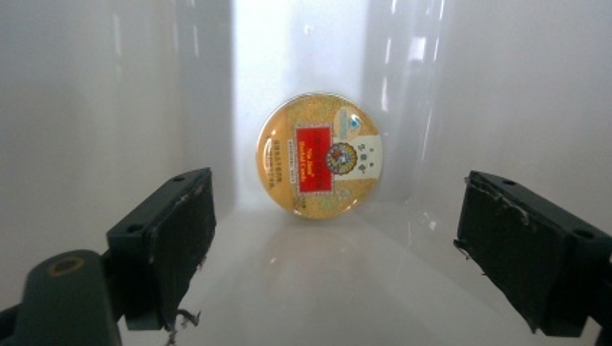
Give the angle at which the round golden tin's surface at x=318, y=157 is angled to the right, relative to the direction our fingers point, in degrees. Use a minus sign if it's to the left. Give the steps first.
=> Normal (right, down, forward): x=0.04, y=0.24, z=-0.97
Fingers: x=-0.01, y=-0.31, z=0.95
Result: 2
